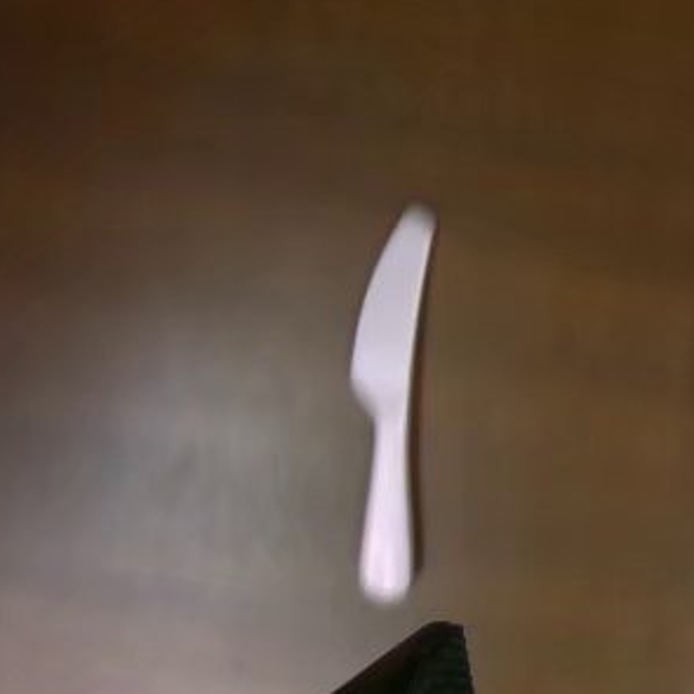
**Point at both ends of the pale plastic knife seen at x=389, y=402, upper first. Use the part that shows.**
x=393, y=203 and x=386, y=603

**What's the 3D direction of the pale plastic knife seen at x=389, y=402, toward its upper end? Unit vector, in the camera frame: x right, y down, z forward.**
[0.00, -0.90, -0.44]

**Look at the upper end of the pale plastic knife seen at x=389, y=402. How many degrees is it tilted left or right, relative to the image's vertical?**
Right by 1 deg.

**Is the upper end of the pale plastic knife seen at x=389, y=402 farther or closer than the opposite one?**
Closer.

